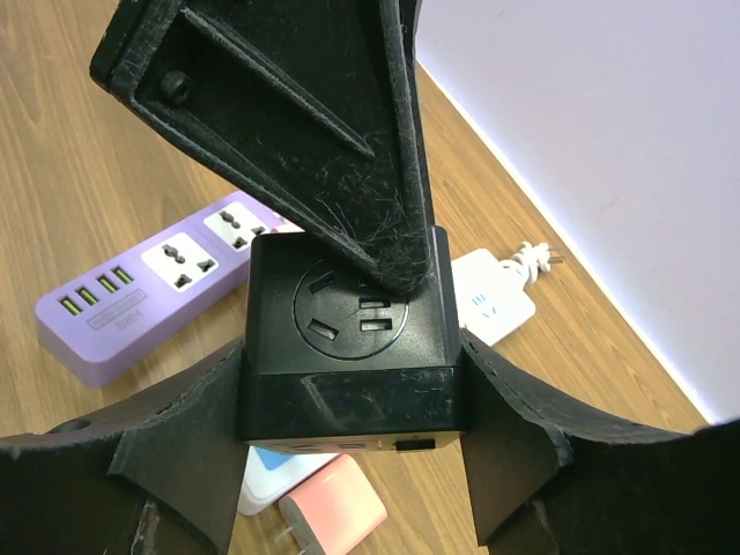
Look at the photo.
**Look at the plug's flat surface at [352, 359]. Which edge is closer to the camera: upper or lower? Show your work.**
Normal (right, down, forward): (-0.03, -0.38, -0.92)
Result: Lower

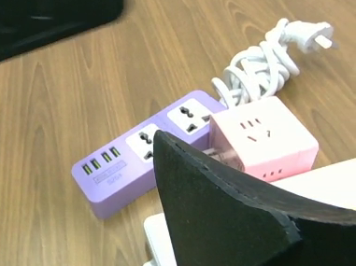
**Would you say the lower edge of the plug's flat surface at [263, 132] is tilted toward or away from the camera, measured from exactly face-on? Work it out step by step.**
Normal (right, down, forward): (-0.03, -0.61, -0.79)
Result: Toward

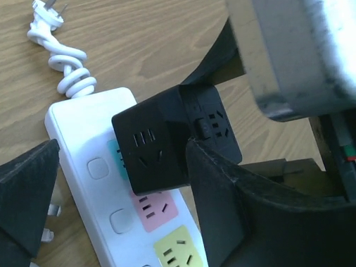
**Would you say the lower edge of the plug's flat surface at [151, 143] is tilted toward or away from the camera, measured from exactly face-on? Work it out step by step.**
Normal (right, down, forward): (-0.46, 0.15, -0.87)
Result: Away

